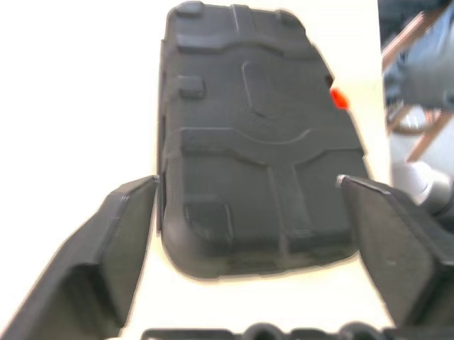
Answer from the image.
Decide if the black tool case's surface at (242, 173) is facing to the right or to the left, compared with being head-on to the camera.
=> right
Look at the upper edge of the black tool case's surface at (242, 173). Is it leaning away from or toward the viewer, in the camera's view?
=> away
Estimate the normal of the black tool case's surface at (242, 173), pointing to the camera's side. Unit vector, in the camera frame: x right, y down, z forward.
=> x=0.16, y=-0.51, z=-0.84
